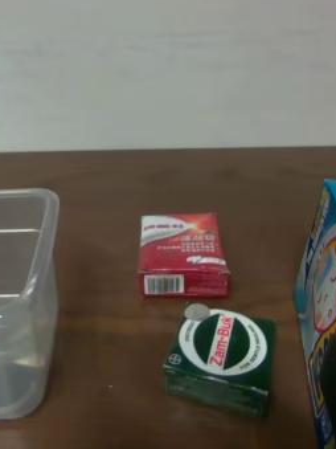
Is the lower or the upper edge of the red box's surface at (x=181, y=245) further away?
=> upper
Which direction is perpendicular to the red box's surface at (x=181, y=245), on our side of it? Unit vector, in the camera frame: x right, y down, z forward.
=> x=-0.02, y=-0.84, z=-0.54
